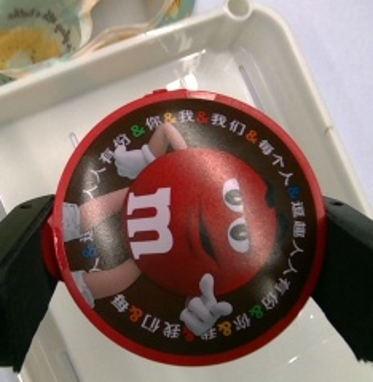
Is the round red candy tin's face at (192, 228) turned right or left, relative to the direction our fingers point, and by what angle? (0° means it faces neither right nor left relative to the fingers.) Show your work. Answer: Normal (right, down, forward): x=0.09, y=-0.03, z=-0.99
Fingers: x=-0.11, y=-0.31, z=0.94
Result: 1 degree left.
